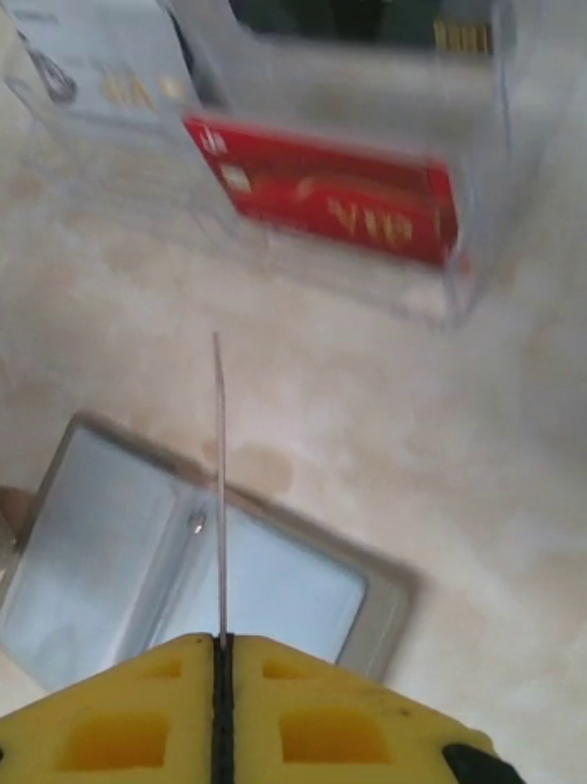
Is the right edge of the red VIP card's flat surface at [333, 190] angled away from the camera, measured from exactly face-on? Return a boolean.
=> False
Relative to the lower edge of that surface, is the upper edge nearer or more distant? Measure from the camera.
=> Nearer.
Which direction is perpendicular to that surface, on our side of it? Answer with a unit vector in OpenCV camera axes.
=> x=-0.48, y=0.85, z=-0.24
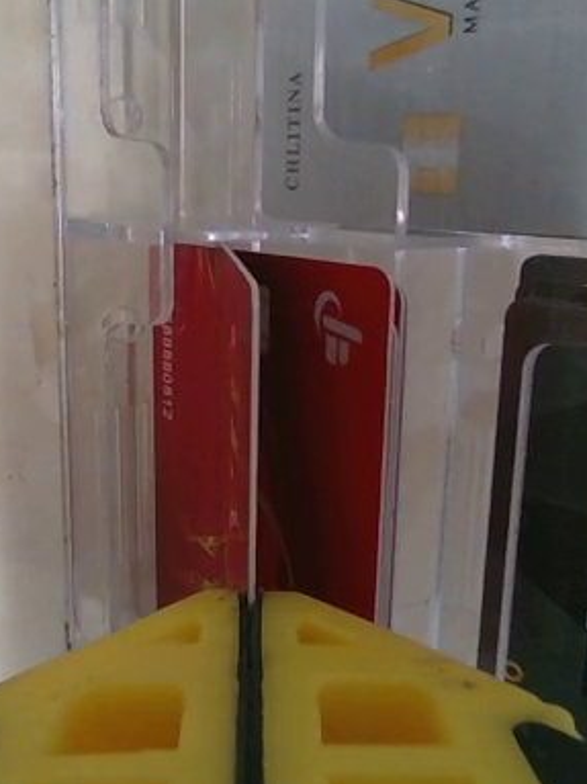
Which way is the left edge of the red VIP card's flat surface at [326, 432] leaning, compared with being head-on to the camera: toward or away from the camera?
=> Away from the camera.
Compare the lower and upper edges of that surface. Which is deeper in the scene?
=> The lower edge.
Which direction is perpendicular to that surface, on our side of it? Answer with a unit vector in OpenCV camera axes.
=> x=-0.65, y=0.19, z=-0.73
